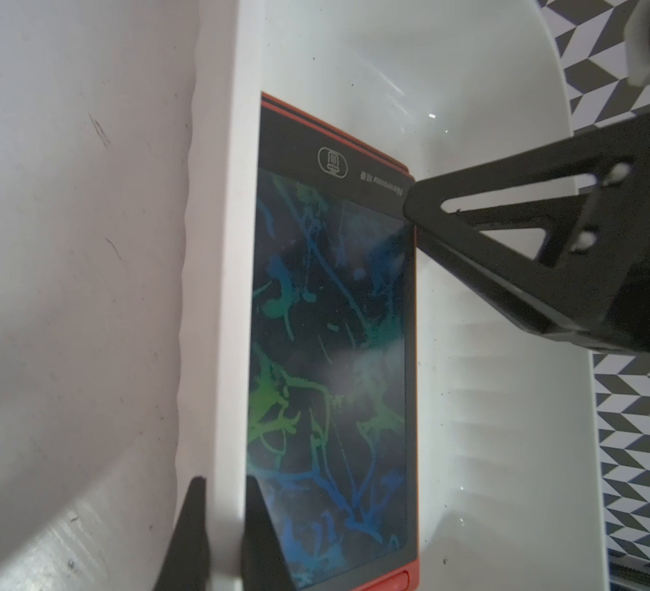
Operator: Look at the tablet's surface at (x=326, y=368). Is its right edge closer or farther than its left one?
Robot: farther
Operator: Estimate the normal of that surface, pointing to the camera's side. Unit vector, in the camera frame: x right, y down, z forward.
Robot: [0.71, -0.05, -0.71]
